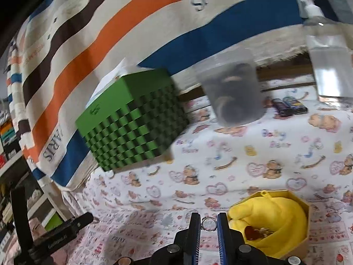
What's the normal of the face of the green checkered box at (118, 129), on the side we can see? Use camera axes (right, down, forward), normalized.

[-0.38, 0.41, -0.83]

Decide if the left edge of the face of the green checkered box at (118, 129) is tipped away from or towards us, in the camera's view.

Away.

